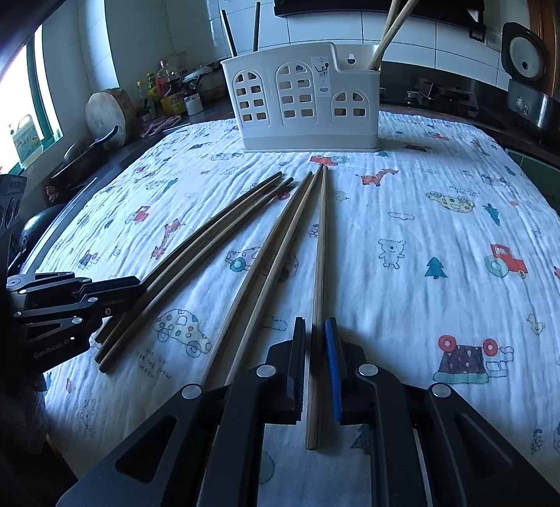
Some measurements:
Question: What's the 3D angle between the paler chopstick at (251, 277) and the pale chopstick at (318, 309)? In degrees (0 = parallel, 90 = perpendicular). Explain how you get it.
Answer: Ends: lower (201, 384); upper (310, 172)
Axis, upper to lower (right, down, forward): (-0.35, 0.71, -0.61)
Other ends: upper (324, 167); lower (310, 449)
Other axis, lower to upper: (0.14, -0.75, 0.64)
Result: 12 degrees.

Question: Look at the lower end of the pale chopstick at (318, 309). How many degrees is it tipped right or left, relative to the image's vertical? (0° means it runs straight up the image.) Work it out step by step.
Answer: Ends: lower (310, 449); upper (324, 167)
Result: 3 degrees left.

